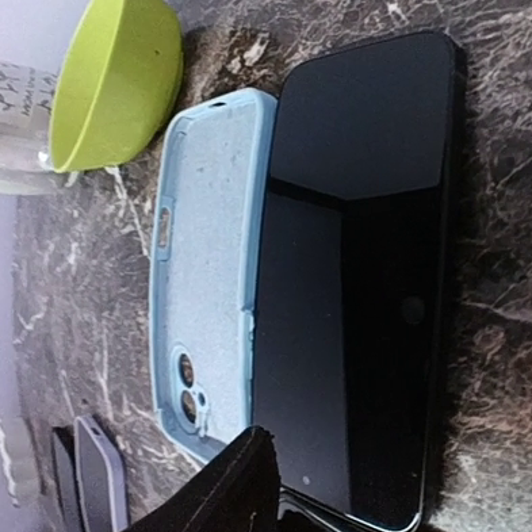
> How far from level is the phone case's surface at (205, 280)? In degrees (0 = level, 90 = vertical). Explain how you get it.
Normal (right, down, forward): [-0.78, -0.03, -0.63]
Up: [-0.78, -0.03, -0.63]
Result: 0°.
